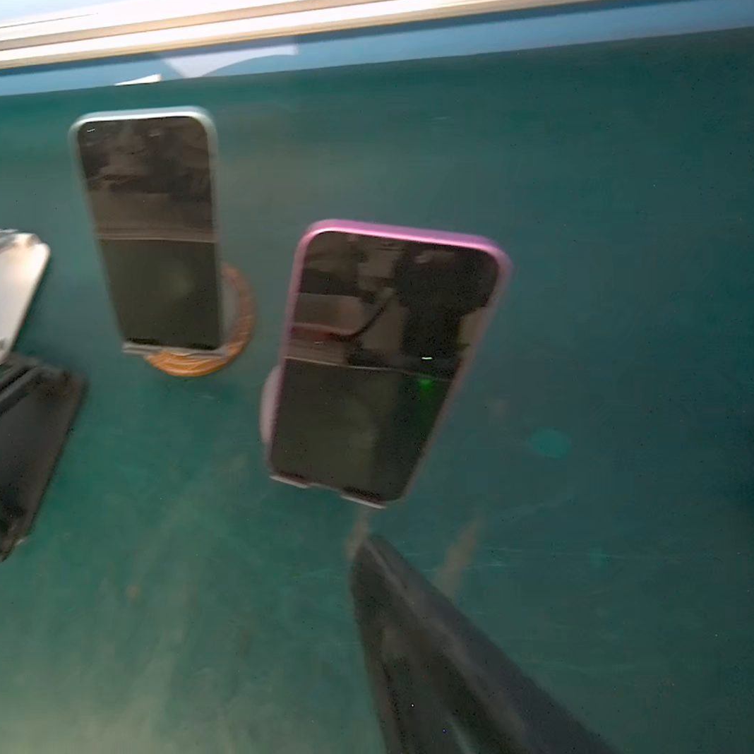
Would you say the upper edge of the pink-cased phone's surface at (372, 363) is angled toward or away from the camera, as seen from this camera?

toward the camera

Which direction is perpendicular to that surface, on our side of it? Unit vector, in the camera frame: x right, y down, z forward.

x=0.03, y=0.68, z=-0.74

